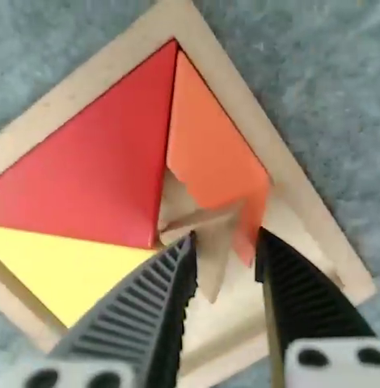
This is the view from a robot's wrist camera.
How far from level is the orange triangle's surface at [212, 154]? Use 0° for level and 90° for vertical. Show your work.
Normal (right, down, forward): [-0.09, 0.37, -0.92]
Up: [-0.11, 0.32, -0.94]
Result: 3°
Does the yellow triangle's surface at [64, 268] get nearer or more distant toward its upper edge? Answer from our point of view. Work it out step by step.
Normal (right, down, forward): [-0.11, 0.34, -0.93]
Result: nearer
